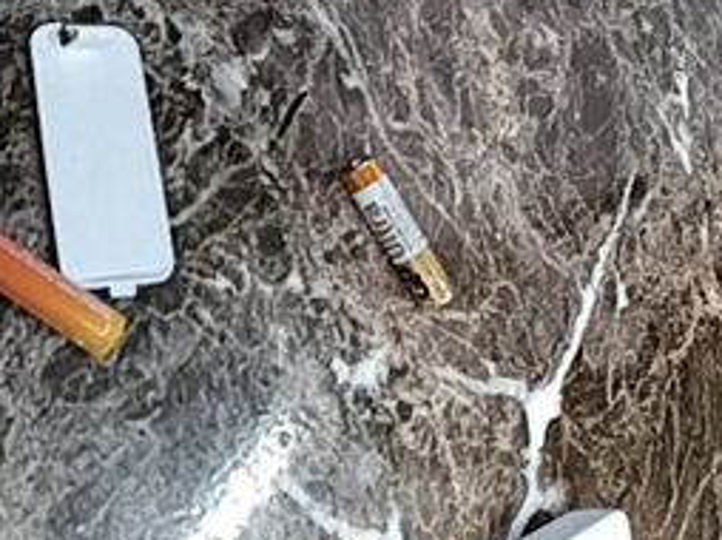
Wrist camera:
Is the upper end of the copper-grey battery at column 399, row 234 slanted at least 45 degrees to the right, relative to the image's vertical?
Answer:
No.
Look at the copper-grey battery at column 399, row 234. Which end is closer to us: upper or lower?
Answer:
Upper.
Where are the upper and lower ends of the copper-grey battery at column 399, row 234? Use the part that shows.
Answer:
column 353, row 164 and column 444, row 304
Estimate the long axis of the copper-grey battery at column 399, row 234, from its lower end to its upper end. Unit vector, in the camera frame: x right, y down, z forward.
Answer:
x=-0.55, y=-0.81, z=-0.21
